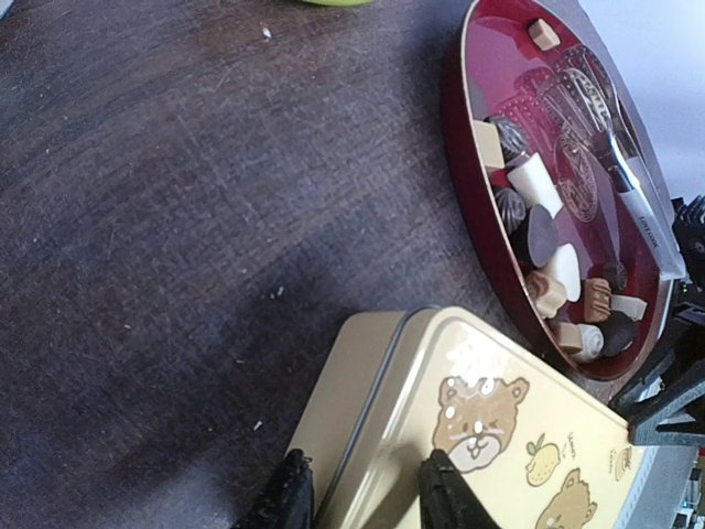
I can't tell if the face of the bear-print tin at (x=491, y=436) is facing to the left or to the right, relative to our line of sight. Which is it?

Right.

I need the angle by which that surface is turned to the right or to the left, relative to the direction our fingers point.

31 deg right.

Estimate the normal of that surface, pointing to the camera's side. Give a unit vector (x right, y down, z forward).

x=0.44, y=-0.10, z=-0.89

